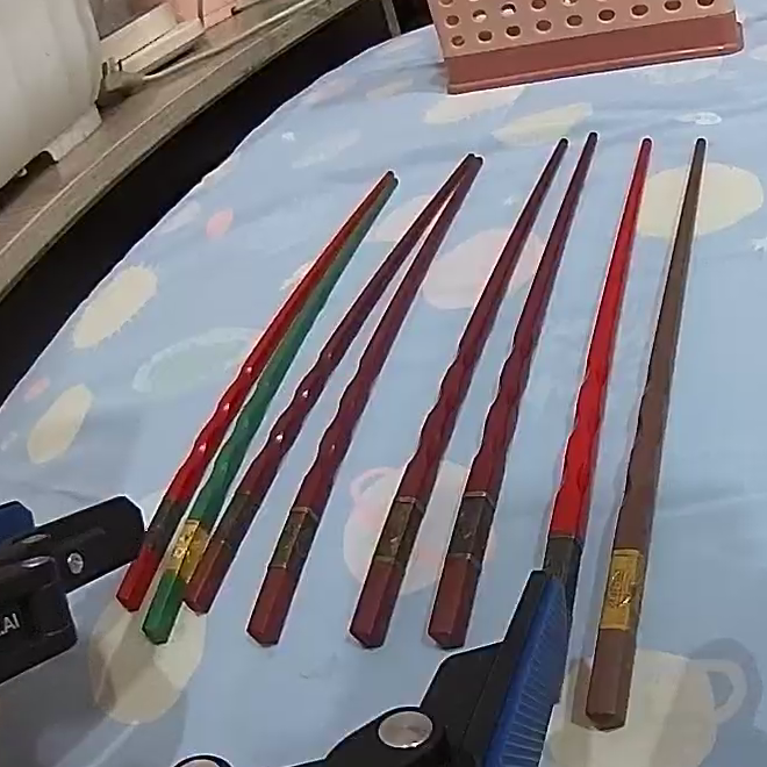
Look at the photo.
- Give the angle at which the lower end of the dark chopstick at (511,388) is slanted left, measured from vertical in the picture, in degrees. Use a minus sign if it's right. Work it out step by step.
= Ends: lower (443,647); upper (595,132)
Result: 16
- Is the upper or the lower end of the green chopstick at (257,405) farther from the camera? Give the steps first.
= Ends: lower (150,641); upper (394,183)
Axis, upper to lower (right, down, forward): (-0.32, 0.70, -0.64)
Result: Upper.
